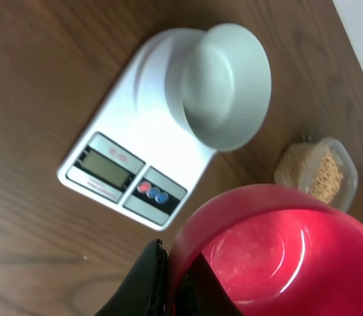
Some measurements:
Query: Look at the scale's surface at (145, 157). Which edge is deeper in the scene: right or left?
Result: right
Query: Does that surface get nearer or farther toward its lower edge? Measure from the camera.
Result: farther
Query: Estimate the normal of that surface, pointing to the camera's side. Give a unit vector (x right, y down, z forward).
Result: [0.48, 0.34, -0.81]
